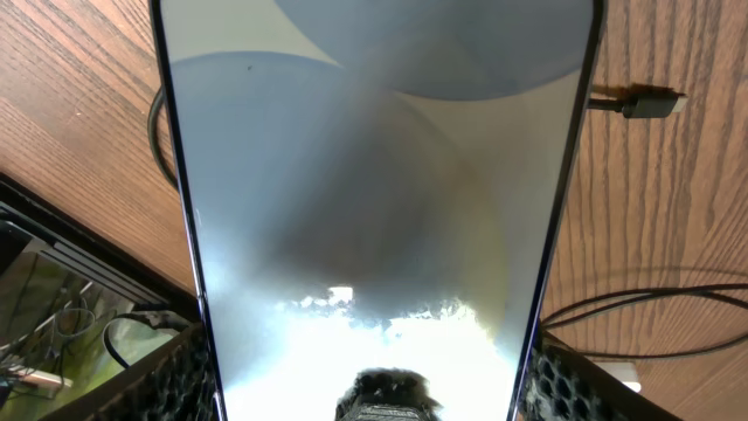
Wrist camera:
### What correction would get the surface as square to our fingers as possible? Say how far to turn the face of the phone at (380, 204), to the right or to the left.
turn it 1° to the right

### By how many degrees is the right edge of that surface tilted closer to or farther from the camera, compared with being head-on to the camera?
0°

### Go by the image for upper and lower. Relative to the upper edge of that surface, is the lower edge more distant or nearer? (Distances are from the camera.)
more distant

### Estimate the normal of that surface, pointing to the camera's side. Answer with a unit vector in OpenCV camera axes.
(-0.02, 0.38, -0.93)

